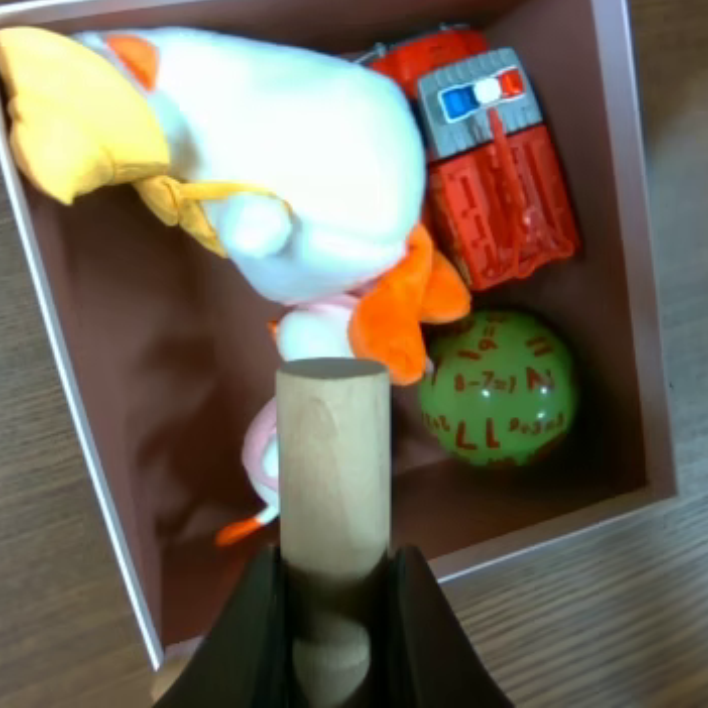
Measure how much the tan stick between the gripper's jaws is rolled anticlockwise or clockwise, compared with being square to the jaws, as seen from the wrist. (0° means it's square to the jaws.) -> 2 degrees anticlockwise.
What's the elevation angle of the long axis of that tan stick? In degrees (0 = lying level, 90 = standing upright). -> 5 degrees.
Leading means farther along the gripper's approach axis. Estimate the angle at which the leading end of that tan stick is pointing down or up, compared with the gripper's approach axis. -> 67 degrees up.
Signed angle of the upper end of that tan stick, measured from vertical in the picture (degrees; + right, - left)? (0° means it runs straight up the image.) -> -1
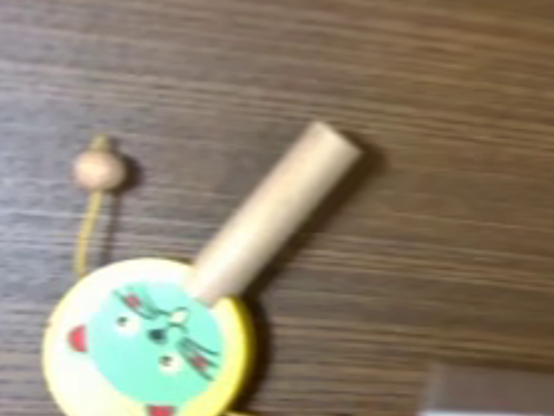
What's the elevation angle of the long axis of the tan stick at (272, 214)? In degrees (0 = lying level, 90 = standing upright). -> 6 degrees.
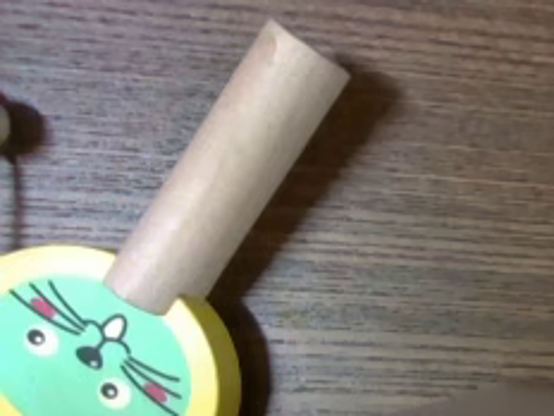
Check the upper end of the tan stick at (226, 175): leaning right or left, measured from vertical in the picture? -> Right.
